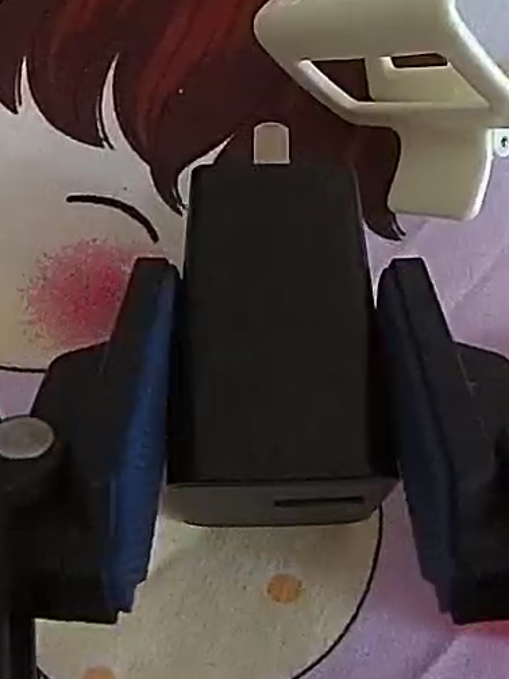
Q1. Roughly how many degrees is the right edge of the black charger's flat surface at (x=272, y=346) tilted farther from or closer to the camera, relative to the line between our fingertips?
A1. farther from the camera by 1 deg

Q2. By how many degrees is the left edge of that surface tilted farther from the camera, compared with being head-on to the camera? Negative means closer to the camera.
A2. -3

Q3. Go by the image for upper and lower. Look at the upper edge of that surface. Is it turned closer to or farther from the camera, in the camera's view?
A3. farther from the camera

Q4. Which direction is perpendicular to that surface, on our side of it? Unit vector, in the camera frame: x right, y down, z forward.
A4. [0.02, -0.40, -0.91]

